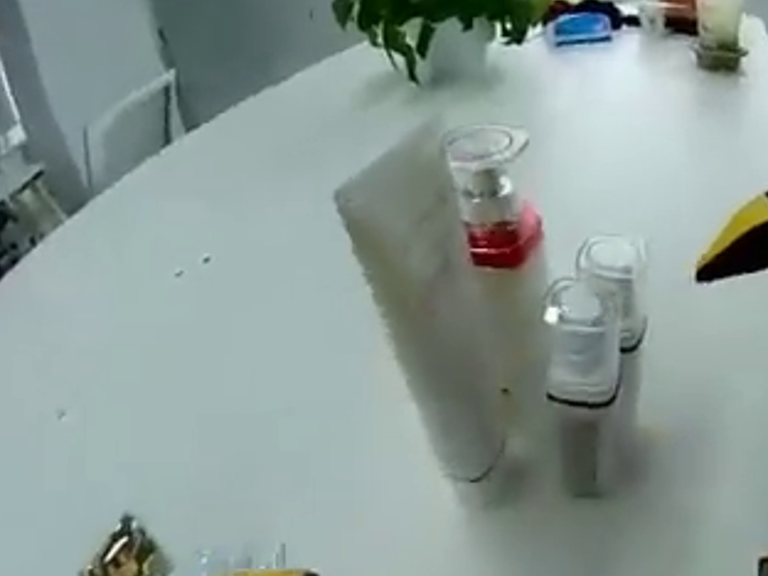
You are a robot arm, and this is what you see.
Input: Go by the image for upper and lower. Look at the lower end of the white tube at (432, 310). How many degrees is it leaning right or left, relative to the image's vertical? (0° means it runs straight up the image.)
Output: 18° right
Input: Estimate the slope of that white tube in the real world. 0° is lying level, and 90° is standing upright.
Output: 87°
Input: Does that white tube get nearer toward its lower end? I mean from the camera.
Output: no
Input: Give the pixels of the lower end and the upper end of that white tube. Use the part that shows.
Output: (489, 477) and (382, 140)
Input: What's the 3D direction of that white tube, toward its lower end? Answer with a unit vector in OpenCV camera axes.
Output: x=0.30, y=0.79, z=0.54
